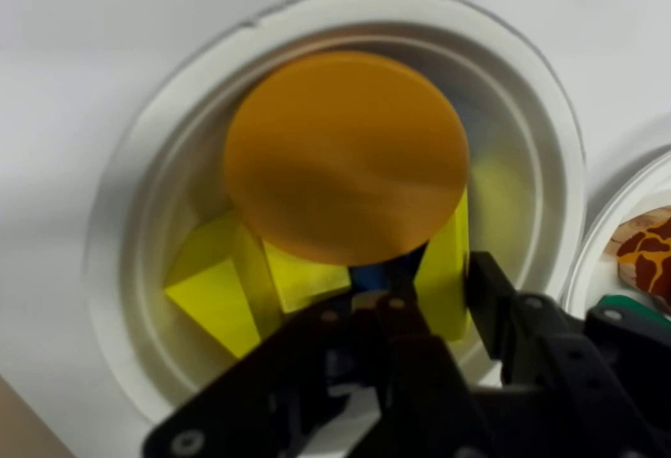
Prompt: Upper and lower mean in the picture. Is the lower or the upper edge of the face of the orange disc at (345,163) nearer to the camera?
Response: The upper edge.

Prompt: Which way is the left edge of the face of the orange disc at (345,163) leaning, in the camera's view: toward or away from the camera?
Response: Toward the camera.

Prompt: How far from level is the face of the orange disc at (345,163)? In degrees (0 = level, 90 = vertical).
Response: 10°.

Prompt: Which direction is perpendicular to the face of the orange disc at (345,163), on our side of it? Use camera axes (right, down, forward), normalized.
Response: (0.16, 0.44, -0.88)

